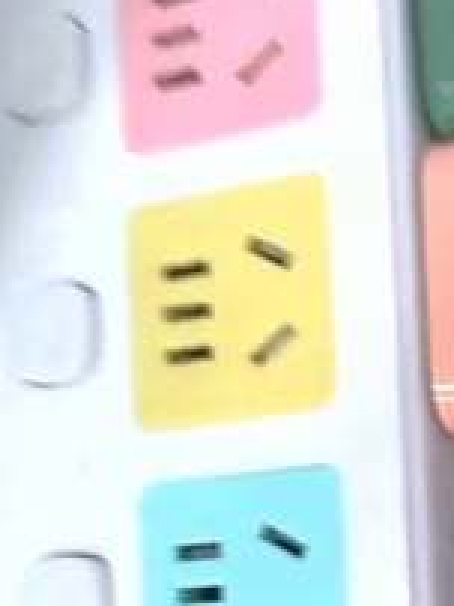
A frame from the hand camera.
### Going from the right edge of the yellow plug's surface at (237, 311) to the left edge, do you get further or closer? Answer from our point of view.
further

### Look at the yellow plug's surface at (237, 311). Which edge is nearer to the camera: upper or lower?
lower

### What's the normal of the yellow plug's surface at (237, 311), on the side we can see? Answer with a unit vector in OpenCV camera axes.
[-0.55, -0.22, -0.81]

